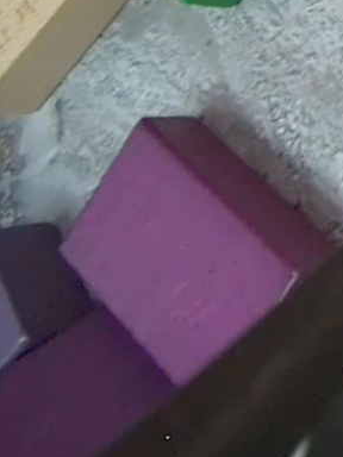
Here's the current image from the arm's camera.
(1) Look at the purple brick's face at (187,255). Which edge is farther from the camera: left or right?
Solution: Left
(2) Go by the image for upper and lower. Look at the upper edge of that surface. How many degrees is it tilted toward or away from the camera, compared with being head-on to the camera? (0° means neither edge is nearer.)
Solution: 4 degrees toward
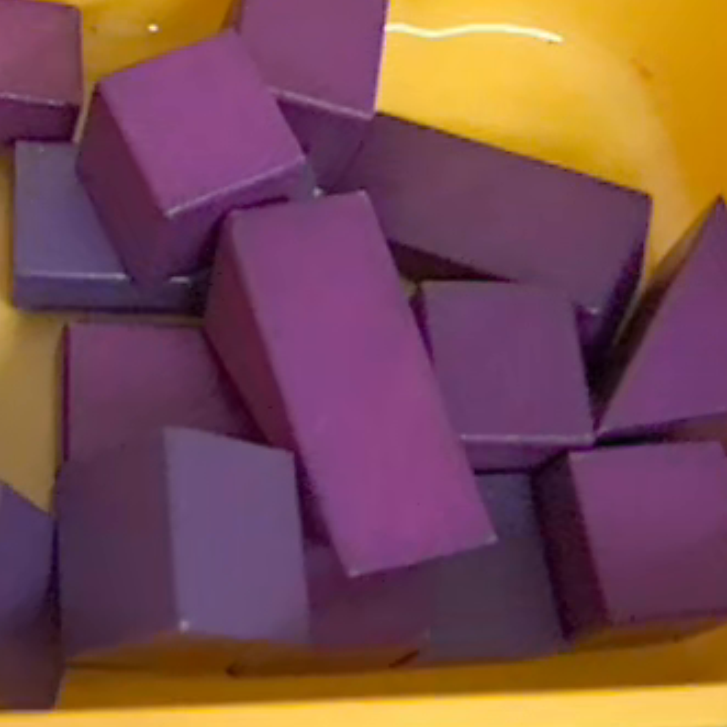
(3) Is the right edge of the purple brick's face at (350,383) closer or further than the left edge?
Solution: Further
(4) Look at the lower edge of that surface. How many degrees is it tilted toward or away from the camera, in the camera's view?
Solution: 25 degrees toward
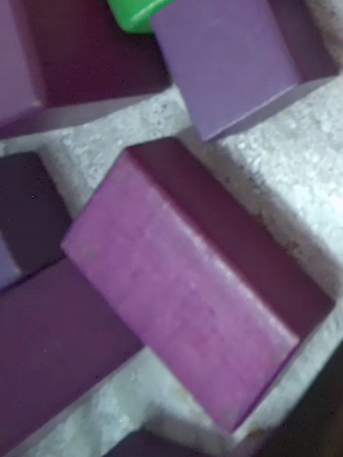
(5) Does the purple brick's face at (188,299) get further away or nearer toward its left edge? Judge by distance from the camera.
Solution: Further away
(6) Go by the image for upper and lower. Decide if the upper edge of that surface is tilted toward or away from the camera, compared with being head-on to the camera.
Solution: Toward
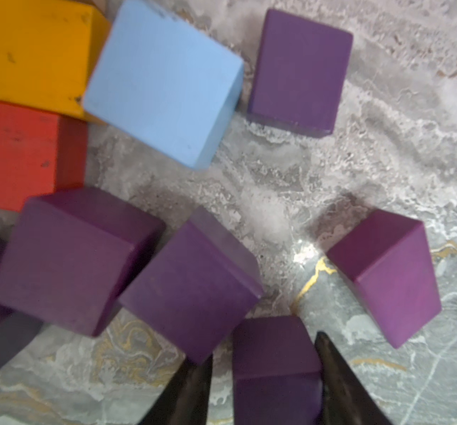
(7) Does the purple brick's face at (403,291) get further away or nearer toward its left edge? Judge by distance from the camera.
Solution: Nearer
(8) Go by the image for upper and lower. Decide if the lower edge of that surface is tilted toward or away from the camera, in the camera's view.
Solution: Away
